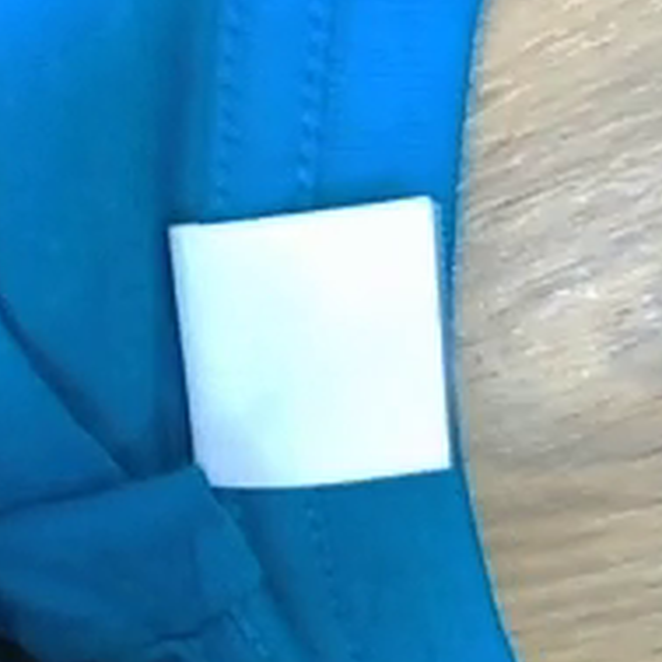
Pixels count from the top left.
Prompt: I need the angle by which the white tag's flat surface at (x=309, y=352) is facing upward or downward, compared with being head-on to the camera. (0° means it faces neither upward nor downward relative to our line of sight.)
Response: 14° down.

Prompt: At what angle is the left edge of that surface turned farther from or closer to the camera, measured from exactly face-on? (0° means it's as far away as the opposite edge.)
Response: 3° closer.

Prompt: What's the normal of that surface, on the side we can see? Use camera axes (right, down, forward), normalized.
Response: x=0.06, y=0.23, z=-0.97

